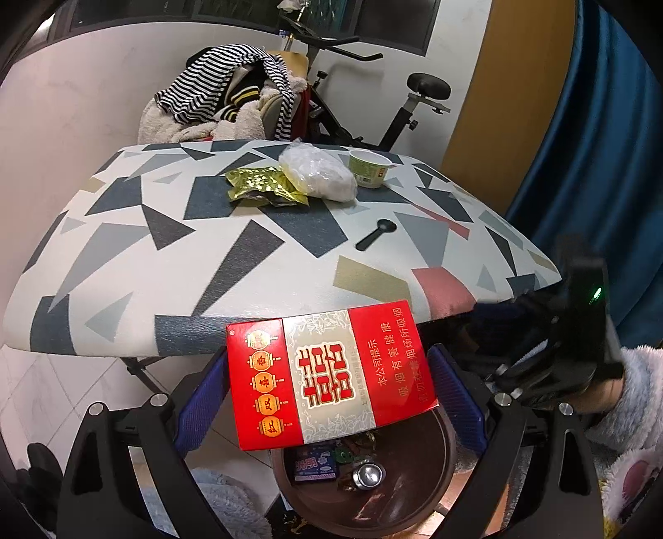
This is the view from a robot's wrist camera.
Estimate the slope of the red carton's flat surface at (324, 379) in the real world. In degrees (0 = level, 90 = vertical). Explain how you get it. Normal (right, down, forward): x=0.13, y=-0.52, z=-0.85
Up: x=0.19, y=-0.73, z=-0.66
Result: 17 deg
